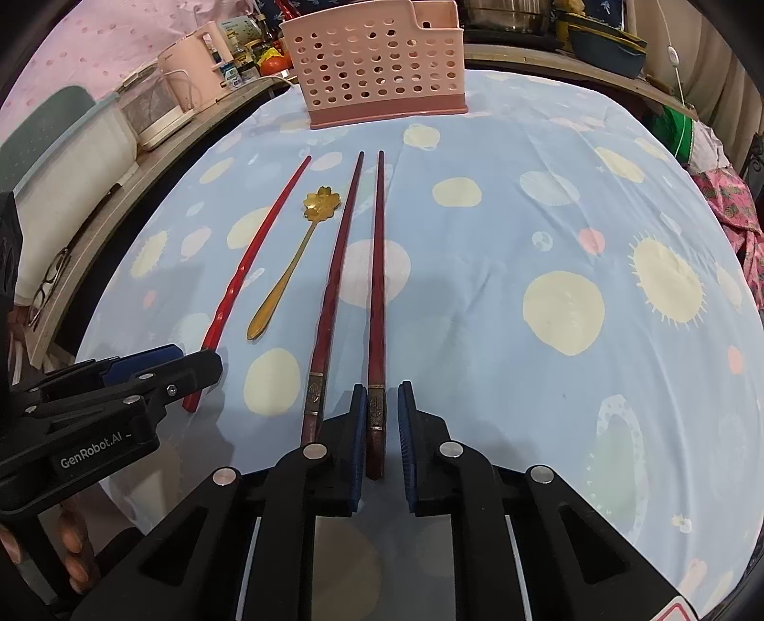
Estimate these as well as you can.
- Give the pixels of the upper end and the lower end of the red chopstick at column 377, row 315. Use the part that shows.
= column 380, row 151 and column 375, row 479
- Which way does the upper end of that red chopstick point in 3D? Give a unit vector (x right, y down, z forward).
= (0.01, -0.84, 0.54)
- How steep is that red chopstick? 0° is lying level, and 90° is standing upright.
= 1°
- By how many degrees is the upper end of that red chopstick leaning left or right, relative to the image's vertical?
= Right by 1°
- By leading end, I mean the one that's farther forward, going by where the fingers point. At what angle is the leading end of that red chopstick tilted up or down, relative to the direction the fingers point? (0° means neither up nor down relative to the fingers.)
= Up by 44°
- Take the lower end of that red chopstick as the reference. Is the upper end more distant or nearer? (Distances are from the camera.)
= More distant
